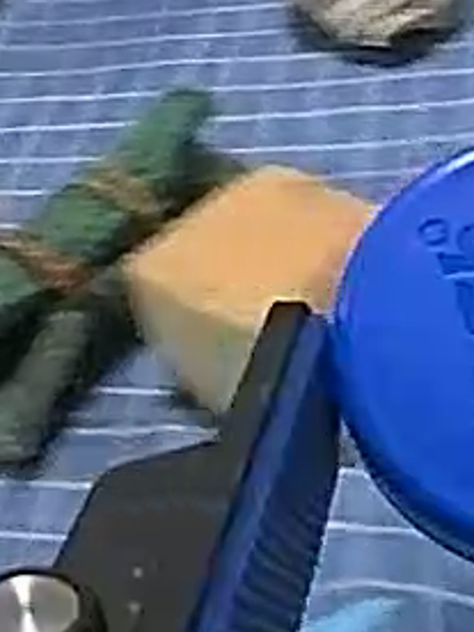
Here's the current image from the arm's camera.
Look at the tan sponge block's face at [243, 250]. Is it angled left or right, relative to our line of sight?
Left.

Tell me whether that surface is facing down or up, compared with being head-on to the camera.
Up.

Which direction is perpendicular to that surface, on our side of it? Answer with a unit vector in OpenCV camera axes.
[-0.31, -0.73, -0.61]

